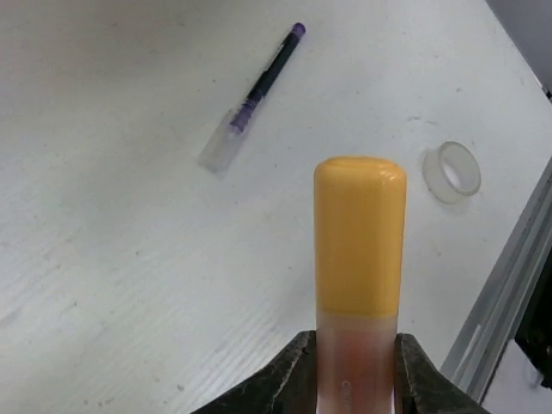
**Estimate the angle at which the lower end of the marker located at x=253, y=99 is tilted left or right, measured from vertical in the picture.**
left by 33 degrees

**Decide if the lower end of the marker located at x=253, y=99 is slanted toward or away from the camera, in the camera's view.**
toward the camera

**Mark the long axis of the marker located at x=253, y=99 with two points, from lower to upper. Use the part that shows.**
x=207, y=169 and x=302, y=24

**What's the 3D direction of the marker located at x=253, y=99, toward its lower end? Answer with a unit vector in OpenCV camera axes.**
x=-0.42, y=0.76, z=-0.49

